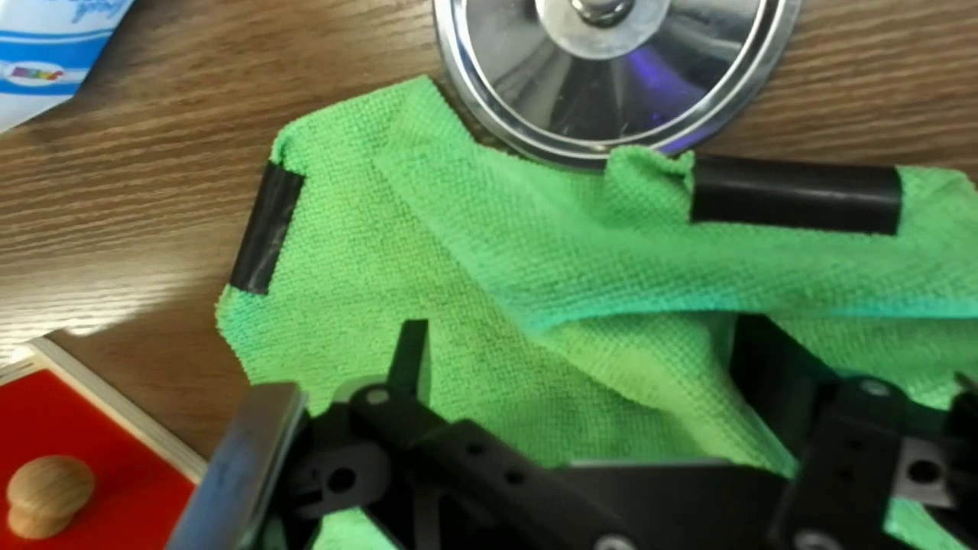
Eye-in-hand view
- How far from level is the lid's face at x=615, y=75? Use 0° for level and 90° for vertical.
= 1°.
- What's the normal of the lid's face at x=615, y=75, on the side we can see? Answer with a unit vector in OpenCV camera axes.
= [-0.23, 0.25, -0.94]
